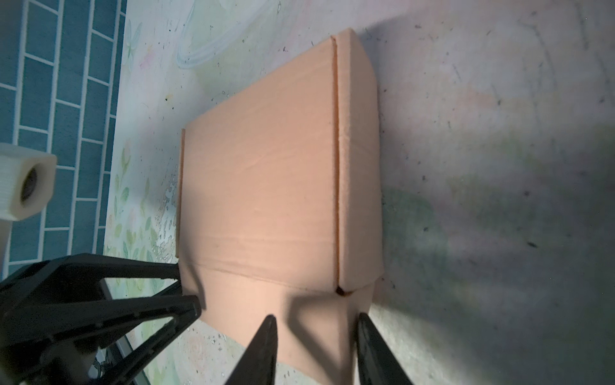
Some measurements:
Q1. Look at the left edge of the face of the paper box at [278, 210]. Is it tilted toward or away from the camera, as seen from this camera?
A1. Away from the camera

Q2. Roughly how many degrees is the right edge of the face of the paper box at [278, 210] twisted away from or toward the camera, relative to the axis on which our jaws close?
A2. Toward the camera by 37°

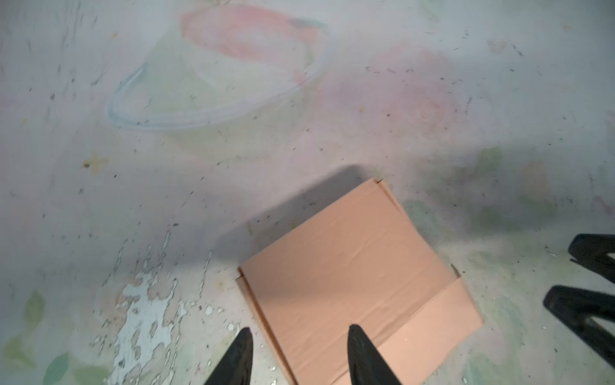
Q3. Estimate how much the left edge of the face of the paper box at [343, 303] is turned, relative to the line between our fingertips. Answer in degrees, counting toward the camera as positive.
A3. -2

